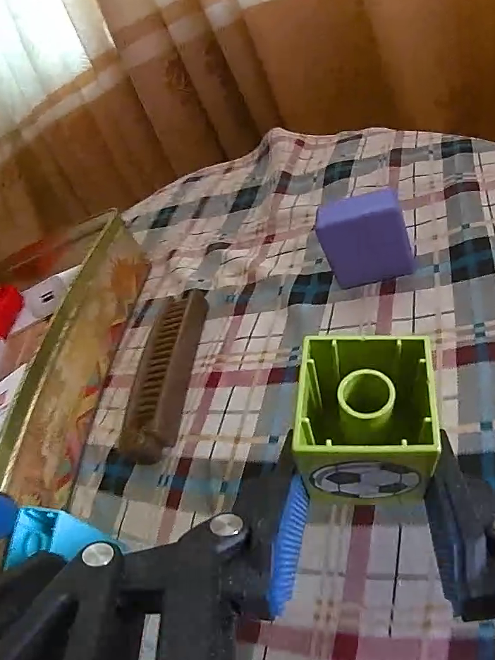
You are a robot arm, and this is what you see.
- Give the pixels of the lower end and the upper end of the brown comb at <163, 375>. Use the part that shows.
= <140, 466> and <192, 286>
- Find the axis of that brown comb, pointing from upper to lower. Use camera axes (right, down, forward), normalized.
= [-0.13, 0.72, -0.68]
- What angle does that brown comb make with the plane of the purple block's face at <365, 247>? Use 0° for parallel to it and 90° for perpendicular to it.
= 86 degrees
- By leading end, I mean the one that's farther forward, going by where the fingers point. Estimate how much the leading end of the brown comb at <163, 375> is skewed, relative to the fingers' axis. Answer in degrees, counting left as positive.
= 3
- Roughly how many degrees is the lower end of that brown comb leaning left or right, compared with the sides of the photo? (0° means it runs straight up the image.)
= 16 degrees left
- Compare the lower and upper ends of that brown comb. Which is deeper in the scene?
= Upper
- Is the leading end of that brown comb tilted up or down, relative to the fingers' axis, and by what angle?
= 32 degrees up
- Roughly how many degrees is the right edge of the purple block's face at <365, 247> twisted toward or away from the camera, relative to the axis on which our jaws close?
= 0 degrees
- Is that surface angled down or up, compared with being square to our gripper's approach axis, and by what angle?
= 29 degrees down
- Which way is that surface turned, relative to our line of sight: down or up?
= Down
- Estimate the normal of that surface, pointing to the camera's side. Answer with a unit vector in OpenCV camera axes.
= [-0.19, 0.70, -0.69]
